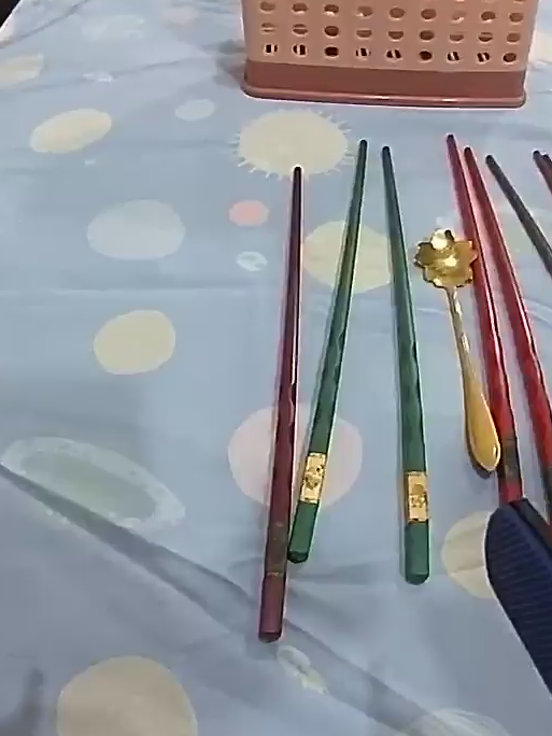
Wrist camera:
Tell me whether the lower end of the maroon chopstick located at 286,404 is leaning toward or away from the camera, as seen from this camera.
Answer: toward
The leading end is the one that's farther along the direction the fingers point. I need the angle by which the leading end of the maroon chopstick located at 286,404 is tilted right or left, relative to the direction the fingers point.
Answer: right by 8°
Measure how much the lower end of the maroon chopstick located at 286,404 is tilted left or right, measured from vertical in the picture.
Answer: left by 4°
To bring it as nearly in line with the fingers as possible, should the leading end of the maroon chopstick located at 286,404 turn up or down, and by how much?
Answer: turn it down by 34°
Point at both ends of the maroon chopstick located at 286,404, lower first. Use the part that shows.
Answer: 267,641 and 297,167
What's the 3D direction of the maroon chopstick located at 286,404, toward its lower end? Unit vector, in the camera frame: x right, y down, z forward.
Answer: [-0.06, 0.80, -0.60]
